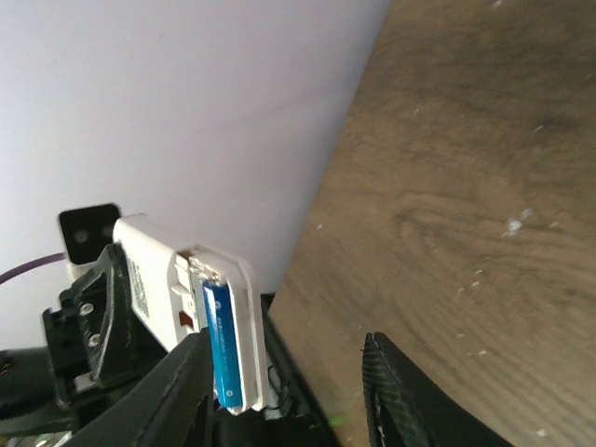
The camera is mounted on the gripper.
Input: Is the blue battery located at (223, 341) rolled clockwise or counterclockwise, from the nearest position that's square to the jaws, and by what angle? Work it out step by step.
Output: Ends: upper (216, 280); lower (231, 408)
Axis, lower to upper (right, down, forward): [-0.06, -0.98, -0.20]
Fingers: [0.01, -0.42, 0.91]
Result: counterclockwise by 4°
